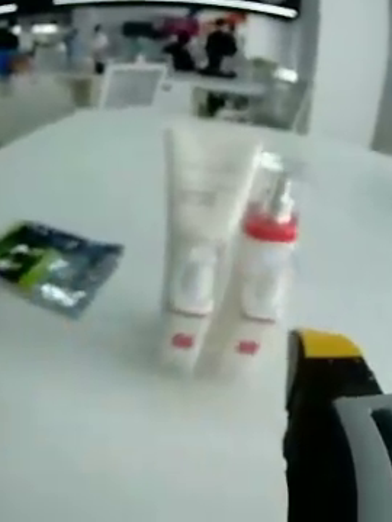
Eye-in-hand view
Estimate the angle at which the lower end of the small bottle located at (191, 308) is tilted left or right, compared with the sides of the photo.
left by 12 degrees
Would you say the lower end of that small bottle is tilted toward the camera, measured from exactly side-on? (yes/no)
no
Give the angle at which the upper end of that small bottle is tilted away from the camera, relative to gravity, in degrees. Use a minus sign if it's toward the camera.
5
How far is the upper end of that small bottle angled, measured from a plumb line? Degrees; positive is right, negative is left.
-2
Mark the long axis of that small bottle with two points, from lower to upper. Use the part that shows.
(176, 371) and (203, 244)
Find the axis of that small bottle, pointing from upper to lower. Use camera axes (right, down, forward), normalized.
x=-0.13, y=0.83, z=0.54
